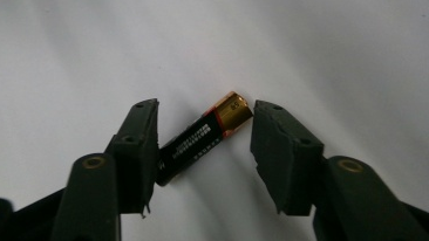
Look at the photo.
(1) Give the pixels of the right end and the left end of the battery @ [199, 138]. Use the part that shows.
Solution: [244, 99] and [153, 178]
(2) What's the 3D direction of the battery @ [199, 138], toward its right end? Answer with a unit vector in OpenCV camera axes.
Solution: [0.75, -0.66, 0.07]
